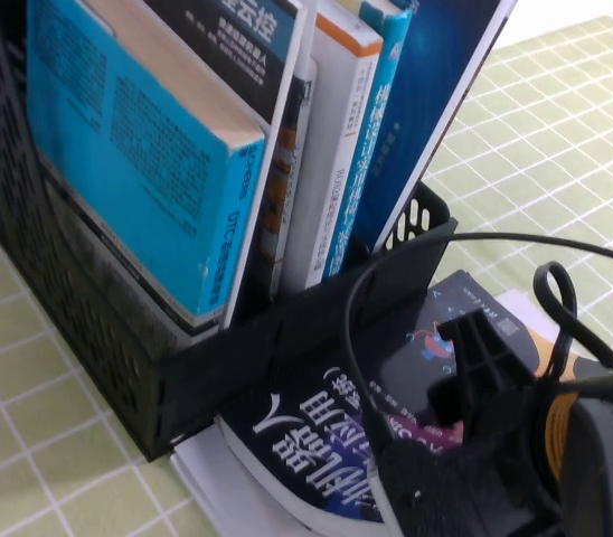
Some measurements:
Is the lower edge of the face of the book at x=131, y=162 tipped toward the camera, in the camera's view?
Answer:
no
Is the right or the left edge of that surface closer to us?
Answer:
right
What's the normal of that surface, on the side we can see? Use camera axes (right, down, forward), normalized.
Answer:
(-0.73, 0.34, -0.59)
